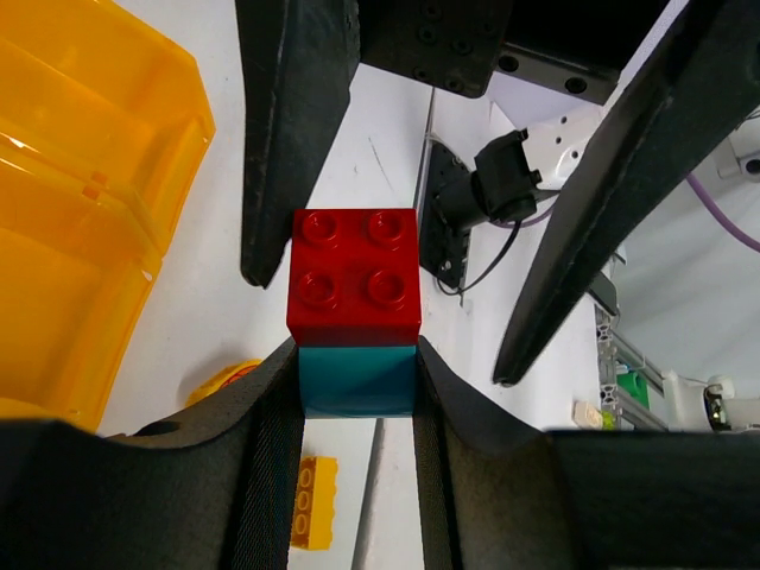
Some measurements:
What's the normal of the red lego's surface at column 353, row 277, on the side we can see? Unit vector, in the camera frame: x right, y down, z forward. [0.02, -0.38, -0.92]
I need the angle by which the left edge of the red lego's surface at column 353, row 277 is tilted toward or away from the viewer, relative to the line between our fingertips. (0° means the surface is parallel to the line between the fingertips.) Toward by 1°
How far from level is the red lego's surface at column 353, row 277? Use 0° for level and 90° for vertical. 43°
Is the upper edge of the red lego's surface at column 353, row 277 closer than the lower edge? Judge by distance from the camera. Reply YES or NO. NO
